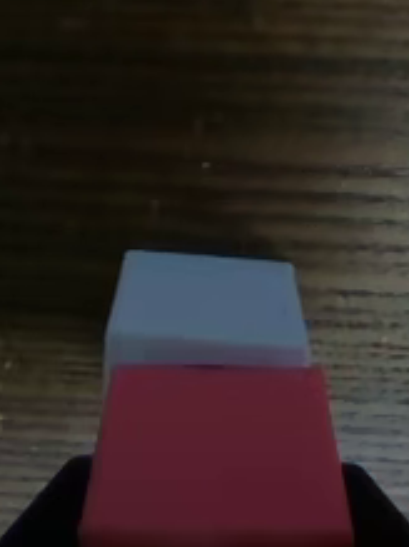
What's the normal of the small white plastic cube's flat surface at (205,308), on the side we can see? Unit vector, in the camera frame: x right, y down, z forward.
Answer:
[0.07, -0.87, -0.48]
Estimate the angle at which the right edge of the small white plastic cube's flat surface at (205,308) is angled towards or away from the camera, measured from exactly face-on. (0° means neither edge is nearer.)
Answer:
away by 7 degrees
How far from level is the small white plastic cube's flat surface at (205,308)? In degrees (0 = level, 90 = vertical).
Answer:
85 degrees
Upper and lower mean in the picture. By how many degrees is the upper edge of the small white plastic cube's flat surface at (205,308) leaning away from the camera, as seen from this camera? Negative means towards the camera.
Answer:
59
